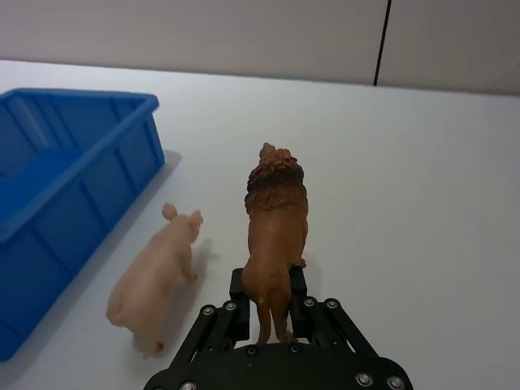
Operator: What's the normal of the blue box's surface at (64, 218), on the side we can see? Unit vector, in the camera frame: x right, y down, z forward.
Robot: x=0.97, y=0.18, z=-0.15
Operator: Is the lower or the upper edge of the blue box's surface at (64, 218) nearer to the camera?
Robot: Upper.
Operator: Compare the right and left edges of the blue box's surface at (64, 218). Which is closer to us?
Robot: Left.
